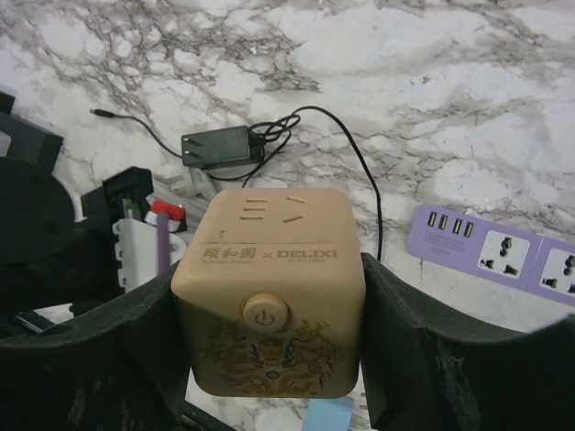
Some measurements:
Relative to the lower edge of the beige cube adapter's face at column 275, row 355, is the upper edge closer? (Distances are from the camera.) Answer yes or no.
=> Yes
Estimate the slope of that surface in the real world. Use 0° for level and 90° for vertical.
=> 31°
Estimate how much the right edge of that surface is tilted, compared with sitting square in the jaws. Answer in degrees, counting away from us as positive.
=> 0
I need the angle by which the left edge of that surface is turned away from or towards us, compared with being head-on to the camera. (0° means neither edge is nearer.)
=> Away by 4°
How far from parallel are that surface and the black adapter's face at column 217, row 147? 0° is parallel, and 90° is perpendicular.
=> 31°
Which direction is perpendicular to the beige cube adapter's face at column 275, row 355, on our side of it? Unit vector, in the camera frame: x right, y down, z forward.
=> x=-0.02, y=0.46, z=-0.89
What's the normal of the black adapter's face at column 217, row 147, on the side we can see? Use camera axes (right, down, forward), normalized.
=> x=-0.26, y=-0.02, z=-0.96
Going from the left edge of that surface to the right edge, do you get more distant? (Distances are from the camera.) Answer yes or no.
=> No
